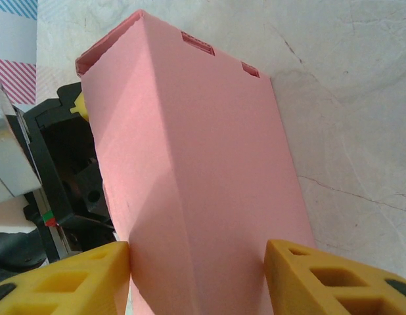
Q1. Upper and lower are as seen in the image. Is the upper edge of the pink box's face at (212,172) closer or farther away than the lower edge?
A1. farther away

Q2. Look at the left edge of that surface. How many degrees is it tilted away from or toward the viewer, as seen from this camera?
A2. 52° toward the viewer

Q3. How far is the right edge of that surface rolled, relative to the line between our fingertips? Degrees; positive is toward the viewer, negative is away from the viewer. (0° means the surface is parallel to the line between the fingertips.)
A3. -47

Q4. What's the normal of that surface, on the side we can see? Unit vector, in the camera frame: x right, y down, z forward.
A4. [0.75, -0.26, -0.61]

